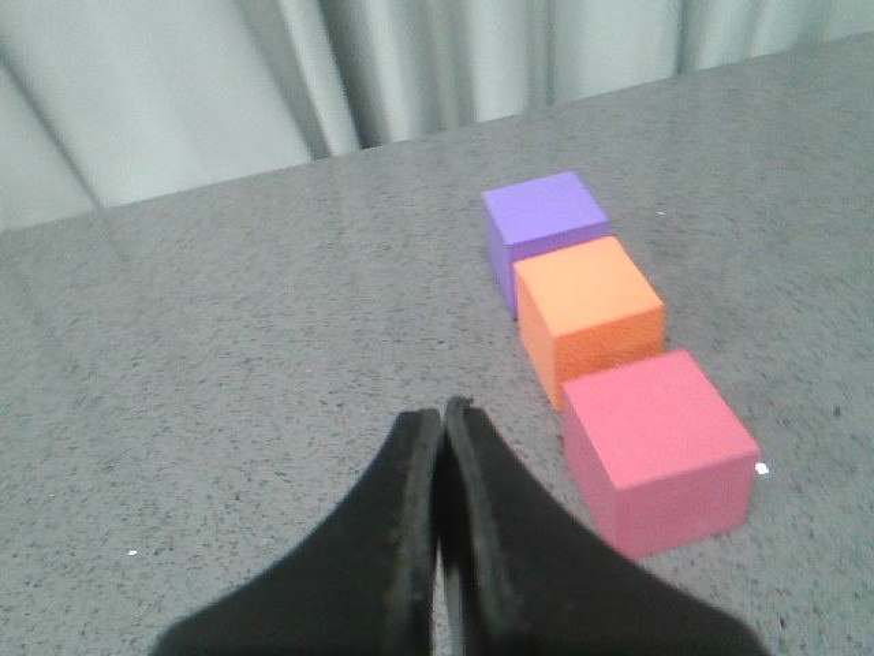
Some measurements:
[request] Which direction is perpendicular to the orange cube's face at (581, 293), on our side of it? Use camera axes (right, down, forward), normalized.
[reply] (-0.17, -0.71, -0.68)
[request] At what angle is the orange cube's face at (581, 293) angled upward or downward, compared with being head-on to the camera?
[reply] 48° up
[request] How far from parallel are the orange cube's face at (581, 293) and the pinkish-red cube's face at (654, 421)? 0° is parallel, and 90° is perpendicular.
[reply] 1°
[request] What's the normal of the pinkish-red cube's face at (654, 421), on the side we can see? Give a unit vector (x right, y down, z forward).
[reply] (-0.17, -0.73, -0.67)
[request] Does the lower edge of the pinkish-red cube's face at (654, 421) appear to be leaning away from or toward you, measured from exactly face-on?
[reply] Toward
